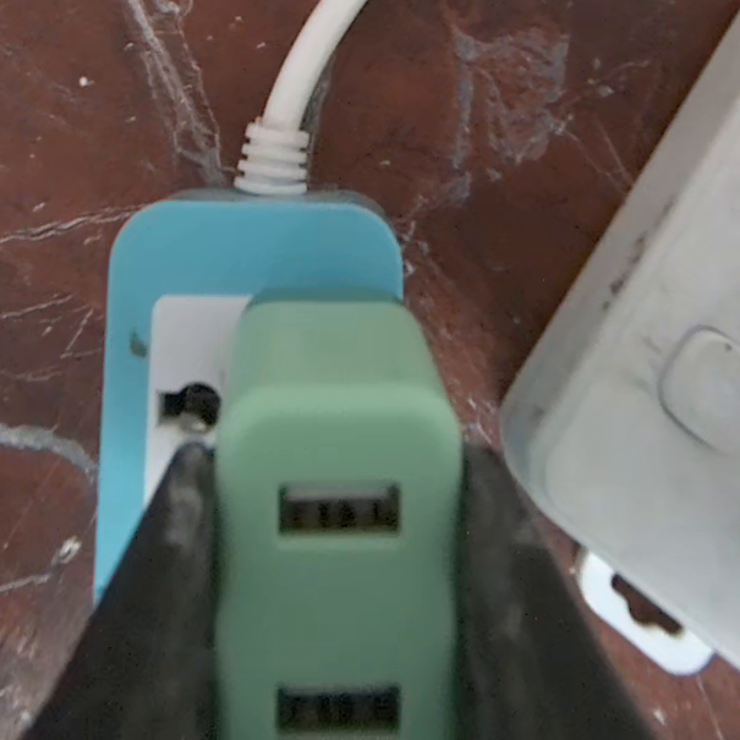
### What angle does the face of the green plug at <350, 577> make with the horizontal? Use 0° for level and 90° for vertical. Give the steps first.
Normal (right, down, forward): [0.09, 0.27, -0.96]
Up: [0.04, 0.22, -0.97]
Result: 4°

